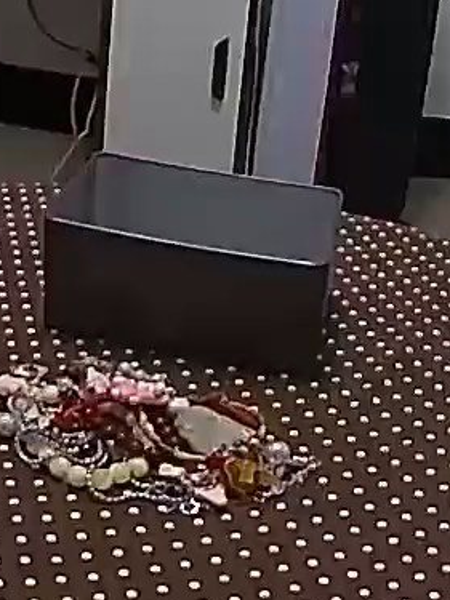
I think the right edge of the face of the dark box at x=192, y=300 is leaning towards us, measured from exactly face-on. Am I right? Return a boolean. True
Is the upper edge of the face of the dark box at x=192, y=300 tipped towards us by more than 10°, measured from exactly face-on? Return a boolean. True
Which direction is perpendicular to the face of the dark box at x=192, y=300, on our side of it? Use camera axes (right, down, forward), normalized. x=-0.18, y=0.49, z=-0.85
